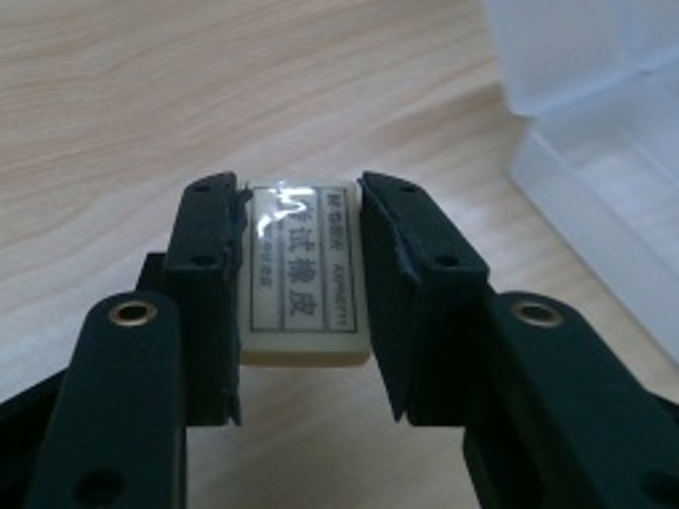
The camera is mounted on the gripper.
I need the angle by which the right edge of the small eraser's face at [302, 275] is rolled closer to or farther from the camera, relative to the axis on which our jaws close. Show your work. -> Normal (right, down, forward): (0.12, -0.52, -0.85)
Line between the fingertips: (0.99, -0.01, 0.16)
Result: 1 degree closer
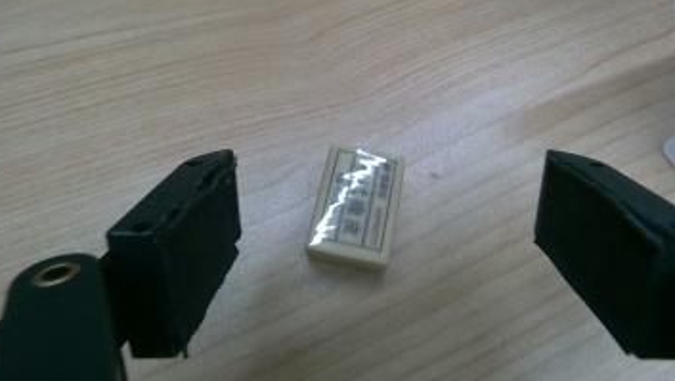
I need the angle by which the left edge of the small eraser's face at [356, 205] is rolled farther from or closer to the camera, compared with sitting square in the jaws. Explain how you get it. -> Normal (right, down, forward): (0.00, -0.38, -0.93)
Line between the fingertips: (1.00, 0.00, -0.03)
Result: 1 degree closer
